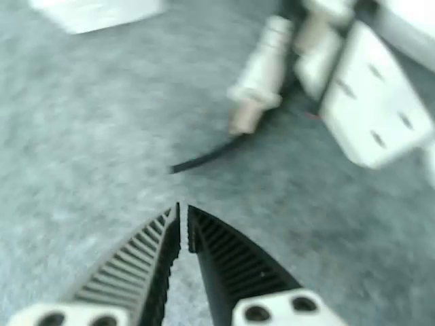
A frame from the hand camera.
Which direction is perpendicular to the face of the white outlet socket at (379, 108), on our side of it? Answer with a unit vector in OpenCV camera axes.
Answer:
[-0.12, 0.16, -0.98]
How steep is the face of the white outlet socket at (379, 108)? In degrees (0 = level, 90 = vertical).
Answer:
6°.
